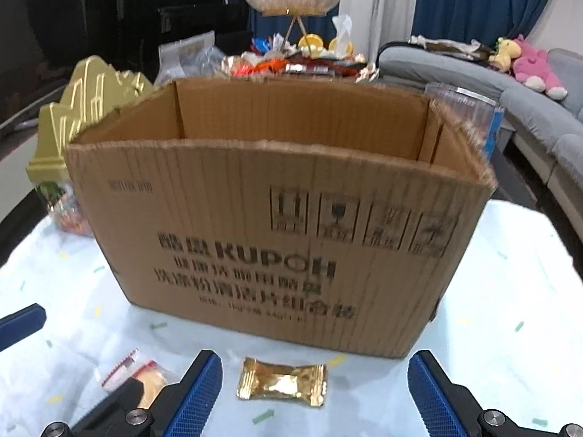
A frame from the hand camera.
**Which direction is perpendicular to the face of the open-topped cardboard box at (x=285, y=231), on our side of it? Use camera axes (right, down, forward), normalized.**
[-0.23, 0.60, -0.76]

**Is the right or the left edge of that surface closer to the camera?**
Right

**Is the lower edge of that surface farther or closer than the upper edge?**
Farther

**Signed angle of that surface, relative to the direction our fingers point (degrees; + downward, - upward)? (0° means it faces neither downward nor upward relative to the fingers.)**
32

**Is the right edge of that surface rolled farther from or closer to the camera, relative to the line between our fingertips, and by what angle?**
10 deg closer

